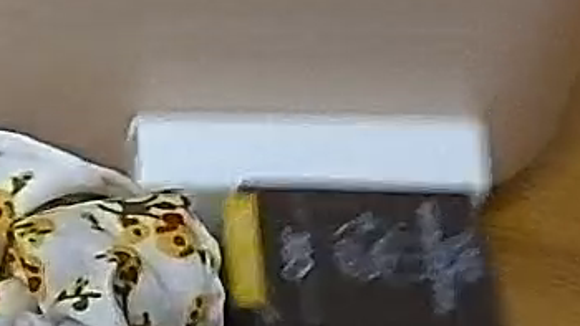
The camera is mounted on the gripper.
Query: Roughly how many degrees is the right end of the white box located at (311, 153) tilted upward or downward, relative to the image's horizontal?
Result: down by 1°
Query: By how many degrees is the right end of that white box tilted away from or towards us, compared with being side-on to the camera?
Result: away by 9°
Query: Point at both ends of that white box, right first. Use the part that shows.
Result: (493, 156) and (129, 150)
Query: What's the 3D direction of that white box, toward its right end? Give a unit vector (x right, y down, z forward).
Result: x=0.99, y=0.02, z=0.13
